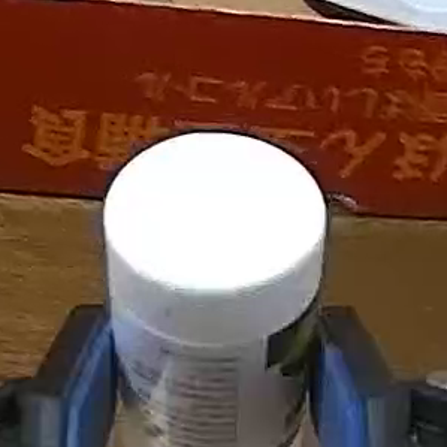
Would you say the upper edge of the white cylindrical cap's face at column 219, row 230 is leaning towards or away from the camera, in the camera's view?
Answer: away from the camera
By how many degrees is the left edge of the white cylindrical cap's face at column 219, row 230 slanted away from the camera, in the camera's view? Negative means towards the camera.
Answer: -5
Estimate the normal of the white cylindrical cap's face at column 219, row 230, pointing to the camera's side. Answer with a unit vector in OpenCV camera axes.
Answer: (0.07, -0.59, -0.81)
